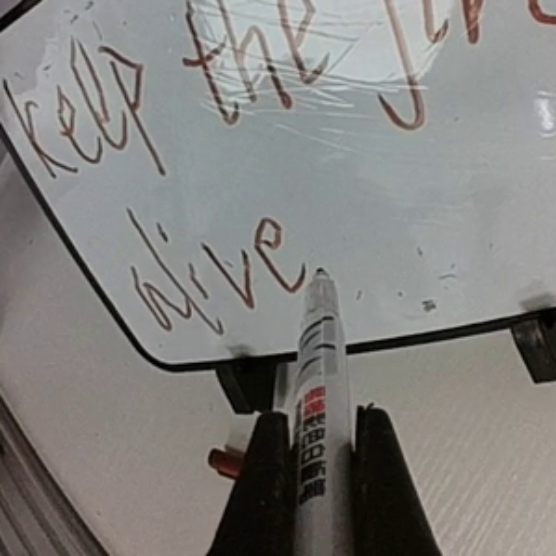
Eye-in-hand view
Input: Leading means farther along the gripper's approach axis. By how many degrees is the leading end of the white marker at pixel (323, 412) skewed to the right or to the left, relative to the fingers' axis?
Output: 0°
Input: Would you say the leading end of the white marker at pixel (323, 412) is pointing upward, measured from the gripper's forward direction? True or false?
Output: false
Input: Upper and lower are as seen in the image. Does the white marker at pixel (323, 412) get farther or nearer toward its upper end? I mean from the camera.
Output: farther
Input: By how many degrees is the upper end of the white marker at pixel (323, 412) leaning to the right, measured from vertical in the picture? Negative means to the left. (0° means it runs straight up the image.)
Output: 0
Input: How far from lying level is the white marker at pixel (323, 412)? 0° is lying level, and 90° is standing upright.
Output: 42°
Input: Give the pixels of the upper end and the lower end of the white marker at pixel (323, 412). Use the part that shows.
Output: (323, 270) and (323, 555)
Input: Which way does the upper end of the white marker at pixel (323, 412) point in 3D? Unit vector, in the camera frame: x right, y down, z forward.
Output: [0.07, -0.32, 0.94]
